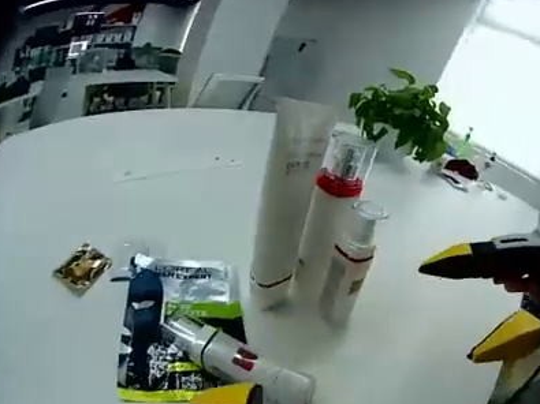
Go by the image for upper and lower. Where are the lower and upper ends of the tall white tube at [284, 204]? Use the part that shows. [269, 308] and [311, 102]
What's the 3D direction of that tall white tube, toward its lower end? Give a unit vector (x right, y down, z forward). [-0.15, 0.90, 0.41]
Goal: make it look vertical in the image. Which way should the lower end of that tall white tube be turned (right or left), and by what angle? Turn it 11 degrees right
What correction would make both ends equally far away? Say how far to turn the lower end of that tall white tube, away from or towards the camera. Turn it 28 degrees towards the camera
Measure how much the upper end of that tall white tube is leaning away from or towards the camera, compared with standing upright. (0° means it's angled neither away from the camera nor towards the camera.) 1 degree away from the camera
